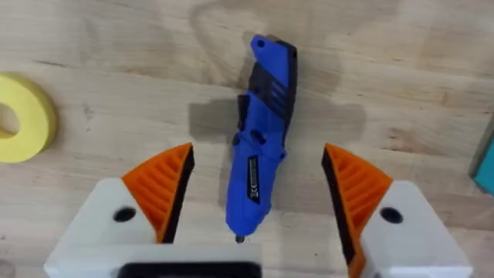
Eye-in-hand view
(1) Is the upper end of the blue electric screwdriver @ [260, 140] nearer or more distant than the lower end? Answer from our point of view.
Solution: nearer
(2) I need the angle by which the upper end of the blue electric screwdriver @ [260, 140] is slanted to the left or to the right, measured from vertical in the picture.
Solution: right by 13°
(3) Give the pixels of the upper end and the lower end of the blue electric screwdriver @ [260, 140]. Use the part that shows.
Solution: [283, 40] and [237, 242]
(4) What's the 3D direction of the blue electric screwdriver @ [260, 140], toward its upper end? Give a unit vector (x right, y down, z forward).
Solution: (0.21, -0.95, -0.25)
